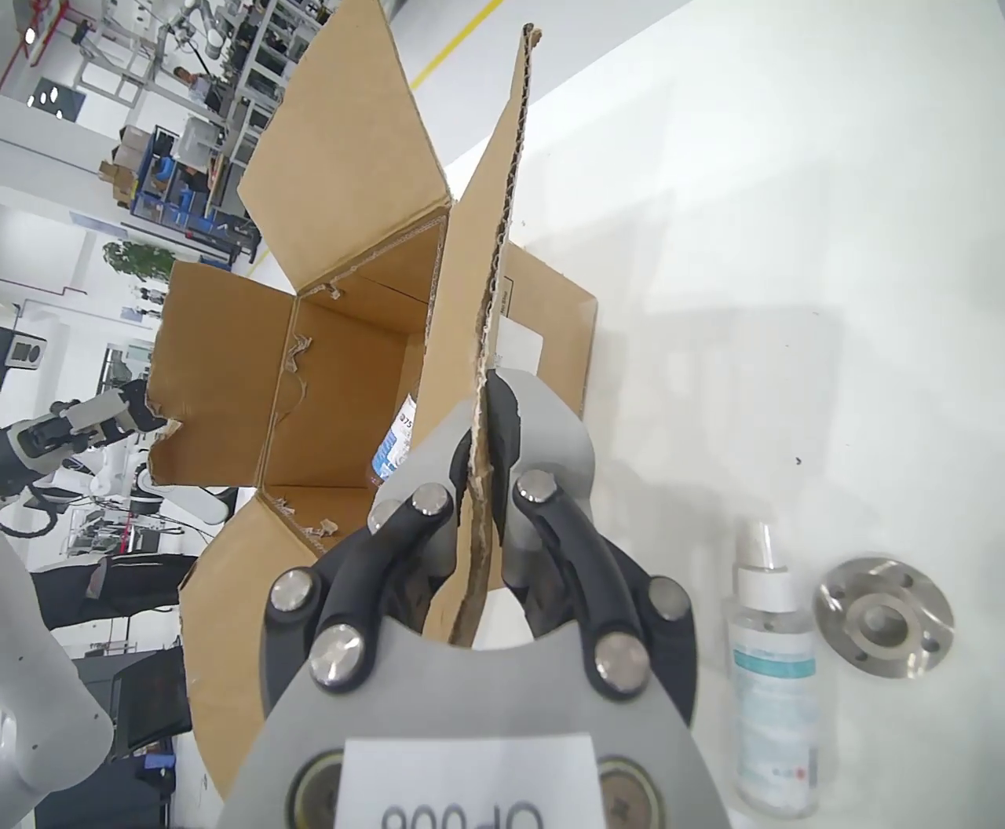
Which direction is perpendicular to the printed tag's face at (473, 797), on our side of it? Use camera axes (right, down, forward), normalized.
(0.02, -0.81, -0.59)
